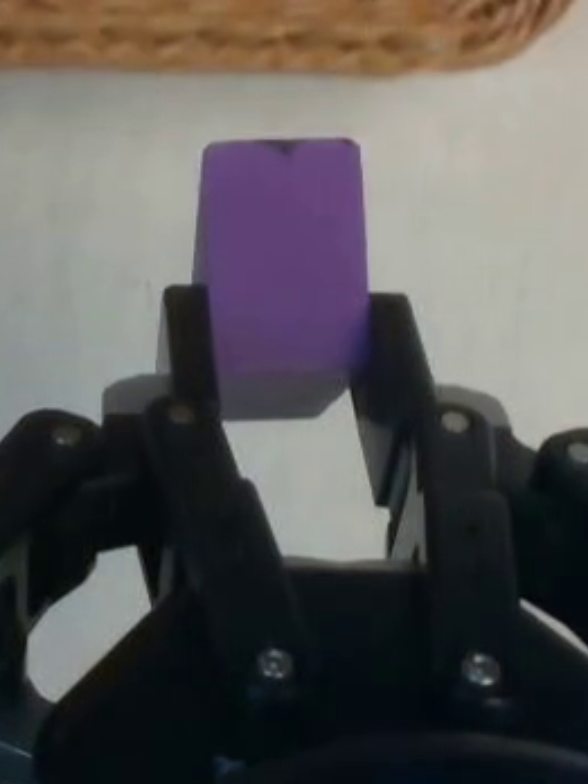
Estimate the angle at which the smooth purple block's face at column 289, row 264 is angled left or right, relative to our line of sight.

6° right

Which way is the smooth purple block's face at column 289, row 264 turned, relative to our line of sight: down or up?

Up

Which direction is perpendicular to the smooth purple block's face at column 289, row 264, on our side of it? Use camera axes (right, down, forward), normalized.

x=0.10, y=-0.25, z=-0.96

